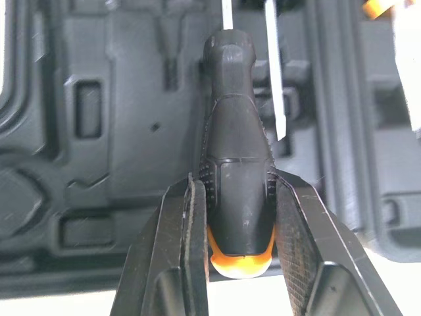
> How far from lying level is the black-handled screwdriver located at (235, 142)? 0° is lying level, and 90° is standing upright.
7°.
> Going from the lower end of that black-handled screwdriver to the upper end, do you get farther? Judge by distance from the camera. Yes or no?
Yes.
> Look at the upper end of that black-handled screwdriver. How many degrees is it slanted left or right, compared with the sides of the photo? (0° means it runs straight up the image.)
Left by 4°.
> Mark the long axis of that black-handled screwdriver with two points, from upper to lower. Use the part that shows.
(224, 0) and (245, 277)
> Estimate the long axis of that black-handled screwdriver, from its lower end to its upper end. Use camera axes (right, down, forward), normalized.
[-0.04, -0.96, 0.28]
